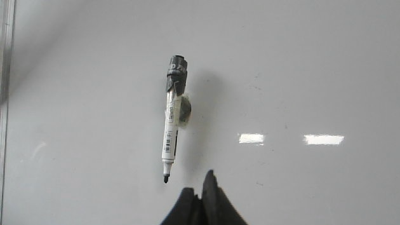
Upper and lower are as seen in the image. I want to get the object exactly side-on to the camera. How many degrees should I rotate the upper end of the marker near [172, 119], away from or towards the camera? turn it 5° away from the camera
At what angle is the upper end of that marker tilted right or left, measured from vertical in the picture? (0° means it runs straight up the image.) 6° right
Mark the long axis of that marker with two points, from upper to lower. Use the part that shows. [179, 55] and [165, 182]
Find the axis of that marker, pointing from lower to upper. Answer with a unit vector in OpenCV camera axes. x=0.12, y=-0.99, z=-0.06
